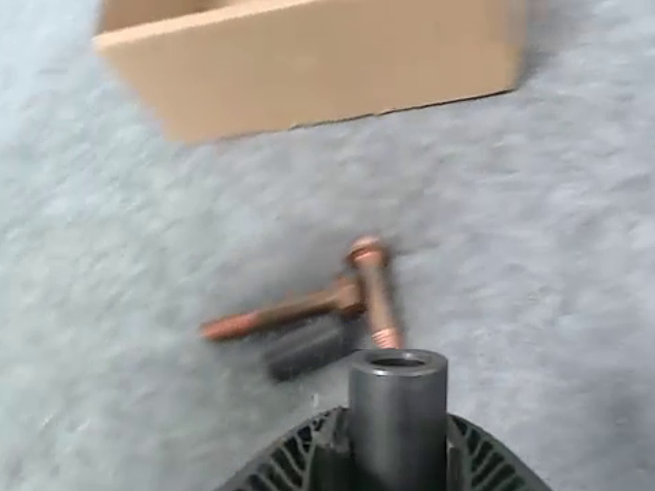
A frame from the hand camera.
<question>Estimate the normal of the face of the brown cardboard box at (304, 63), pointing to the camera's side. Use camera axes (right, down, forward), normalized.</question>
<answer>[-0.10, 0.84, -0.53]</answer>
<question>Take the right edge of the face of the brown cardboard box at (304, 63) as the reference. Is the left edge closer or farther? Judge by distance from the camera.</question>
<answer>farther</answer>
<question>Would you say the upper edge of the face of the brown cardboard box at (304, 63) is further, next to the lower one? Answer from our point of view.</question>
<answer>no</answer>
